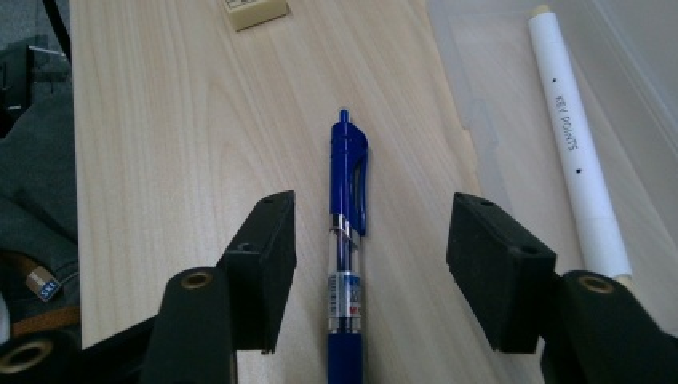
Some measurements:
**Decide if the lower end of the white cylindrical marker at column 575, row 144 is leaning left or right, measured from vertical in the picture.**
right

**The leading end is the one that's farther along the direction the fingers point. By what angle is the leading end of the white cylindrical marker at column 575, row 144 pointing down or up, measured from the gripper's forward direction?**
up by 47 degrees

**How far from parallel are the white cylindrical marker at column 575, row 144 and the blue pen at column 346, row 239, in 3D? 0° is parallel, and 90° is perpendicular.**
2 degrees

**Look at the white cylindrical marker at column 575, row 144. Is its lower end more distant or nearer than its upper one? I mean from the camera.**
nearer

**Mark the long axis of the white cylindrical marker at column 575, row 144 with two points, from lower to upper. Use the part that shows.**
column 612, row 286 and column 539, row 6

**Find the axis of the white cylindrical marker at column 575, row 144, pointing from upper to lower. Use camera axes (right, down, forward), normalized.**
(-0.07, 0.90, -0.43)

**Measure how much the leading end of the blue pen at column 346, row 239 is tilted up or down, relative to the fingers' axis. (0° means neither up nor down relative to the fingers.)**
up by 46 degrees

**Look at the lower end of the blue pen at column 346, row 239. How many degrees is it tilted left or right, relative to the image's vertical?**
left by 2 degrees

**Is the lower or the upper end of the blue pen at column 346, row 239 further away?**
upper

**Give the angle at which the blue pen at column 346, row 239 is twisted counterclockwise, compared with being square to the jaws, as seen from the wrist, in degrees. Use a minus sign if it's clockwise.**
-3

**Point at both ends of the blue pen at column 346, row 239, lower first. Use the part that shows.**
column 342, row 383 and column 349, row 109

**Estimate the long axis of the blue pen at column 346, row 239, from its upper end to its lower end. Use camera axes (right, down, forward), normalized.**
(-0.03, 0.90, -0.44)

